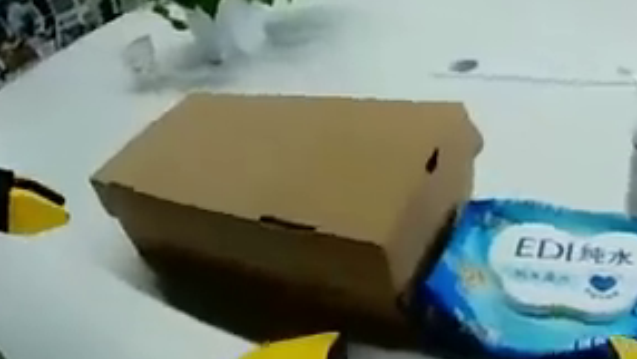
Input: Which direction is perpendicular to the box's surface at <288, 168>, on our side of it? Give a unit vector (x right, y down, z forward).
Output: [-0.26, -0.78, -0.57]
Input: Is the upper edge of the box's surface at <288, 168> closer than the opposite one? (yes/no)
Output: no
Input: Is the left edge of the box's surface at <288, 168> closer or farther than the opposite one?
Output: farther
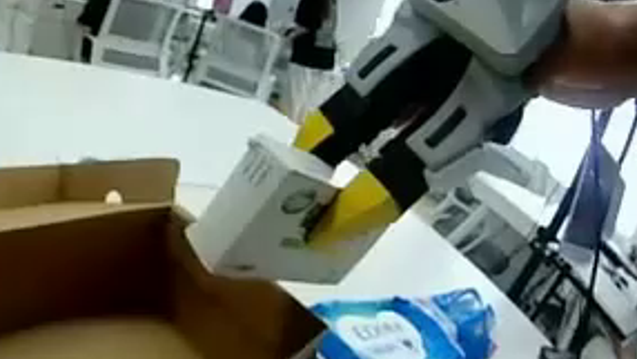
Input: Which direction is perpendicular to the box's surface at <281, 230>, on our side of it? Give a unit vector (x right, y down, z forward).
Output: [0.56, 0.59, -0.59]
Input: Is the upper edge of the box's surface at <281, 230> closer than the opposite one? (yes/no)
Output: yes
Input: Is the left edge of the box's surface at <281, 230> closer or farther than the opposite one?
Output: closer
